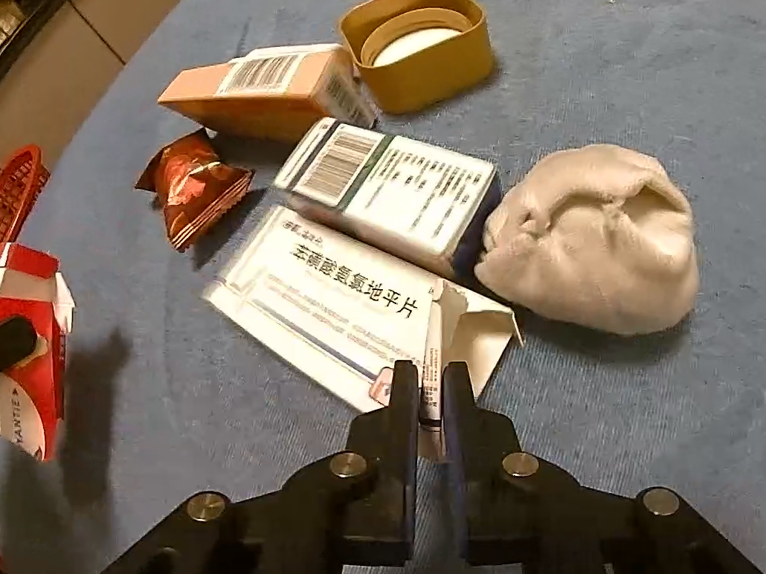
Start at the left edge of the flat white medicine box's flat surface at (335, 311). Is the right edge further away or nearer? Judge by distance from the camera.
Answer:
nearer
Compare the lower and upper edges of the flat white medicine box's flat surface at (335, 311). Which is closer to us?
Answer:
lower
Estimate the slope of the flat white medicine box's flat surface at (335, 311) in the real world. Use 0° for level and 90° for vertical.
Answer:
10°
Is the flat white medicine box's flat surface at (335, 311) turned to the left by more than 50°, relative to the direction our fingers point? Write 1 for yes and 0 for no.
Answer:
0
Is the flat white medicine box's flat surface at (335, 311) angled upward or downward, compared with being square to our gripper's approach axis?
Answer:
up
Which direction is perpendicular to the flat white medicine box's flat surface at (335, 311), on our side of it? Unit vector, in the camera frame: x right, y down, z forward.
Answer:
[-0.44, -0.24, -0.87]
